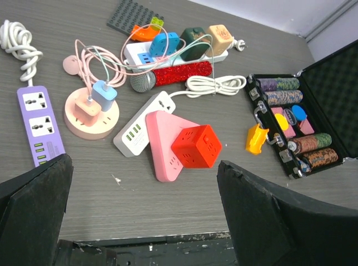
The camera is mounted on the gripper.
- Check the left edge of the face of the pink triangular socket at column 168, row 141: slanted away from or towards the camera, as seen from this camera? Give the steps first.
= Normal (right, down, forward): (0.69, -0.15, -0.70)
Result: Towards the camera
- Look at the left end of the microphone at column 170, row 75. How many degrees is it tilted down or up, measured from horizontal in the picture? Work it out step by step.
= Ends: left column 131, row 85; right column 211, row 65
Result: Down by 14°
